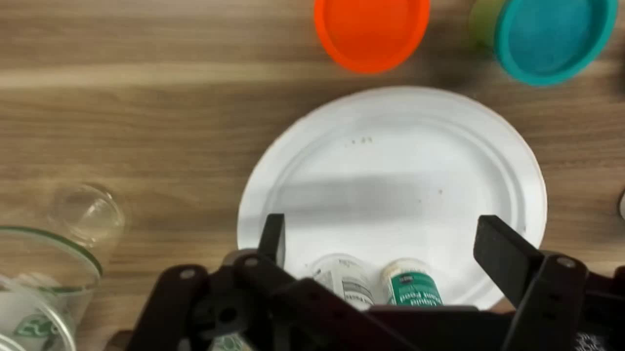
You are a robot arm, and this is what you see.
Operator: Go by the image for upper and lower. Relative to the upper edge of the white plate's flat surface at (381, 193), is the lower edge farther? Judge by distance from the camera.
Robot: yes
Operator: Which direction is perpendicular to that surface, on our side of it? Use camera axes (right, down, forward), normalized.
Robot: (0.01, 0.46, -0.89)
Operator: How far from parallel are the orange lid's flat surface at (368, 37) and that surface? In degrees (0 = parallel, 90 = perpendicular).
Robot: 2 deg
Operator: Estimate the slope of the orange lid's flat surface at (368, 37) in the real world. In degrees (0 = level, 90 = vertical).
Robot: 2 deg
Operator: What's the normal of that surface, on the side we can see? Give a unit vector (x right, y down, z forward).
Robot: (-0.02, 0.43, -0.90)
